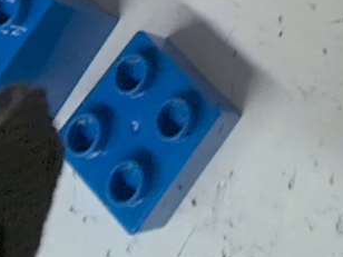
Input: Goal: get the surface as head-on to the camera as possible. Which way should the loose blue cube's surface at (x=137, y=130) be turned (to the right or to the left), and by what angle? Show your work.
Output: Normal (right, down, forward): (-0.34, -0.07, -0.94)
Result: Turn it to the right by 22°.
